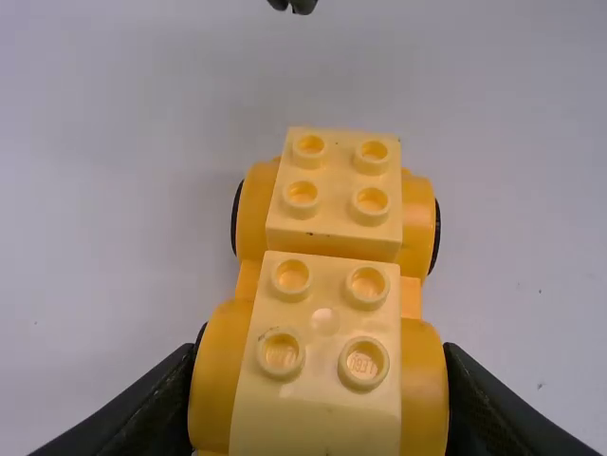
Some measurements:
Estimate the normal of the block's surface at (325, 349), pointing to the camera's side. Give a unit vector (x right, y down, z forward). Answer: x=0.01, y=-0.53, z=-0.85
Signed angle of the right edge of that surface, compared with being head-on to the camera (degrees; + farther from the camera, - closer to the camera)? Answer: 3
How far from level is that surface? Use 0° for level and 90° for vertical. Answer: 1 deg
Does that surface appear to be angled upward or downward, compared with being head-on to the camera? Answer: upward
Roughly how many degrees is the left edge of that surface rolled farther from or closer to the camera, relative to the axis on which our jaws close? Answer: closer to the camera by 2 deg
